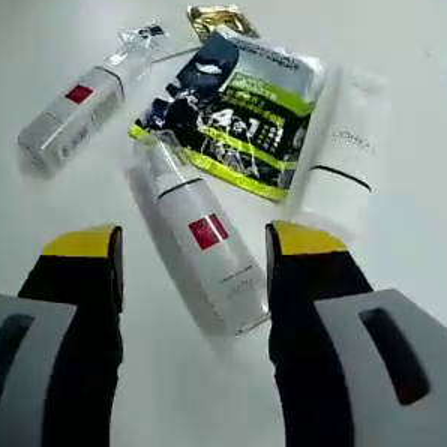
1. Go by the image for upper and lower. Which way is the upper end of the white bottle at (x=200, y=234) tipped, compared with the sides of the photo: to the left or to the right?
to the left
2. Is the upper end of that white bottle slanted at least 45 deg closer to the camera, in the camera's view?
no
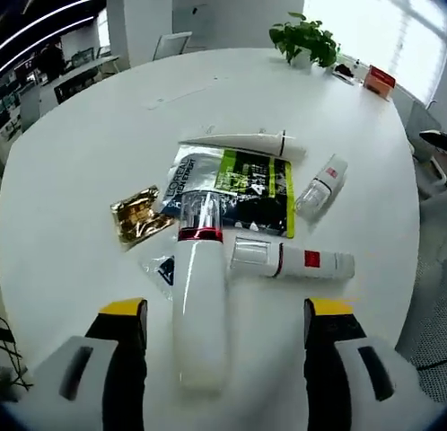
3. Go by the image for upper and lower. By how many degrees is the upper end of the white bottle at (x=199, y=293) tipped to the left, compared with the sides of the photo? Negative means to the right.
0
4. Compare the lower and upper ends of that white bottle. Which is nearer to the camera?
the lower end
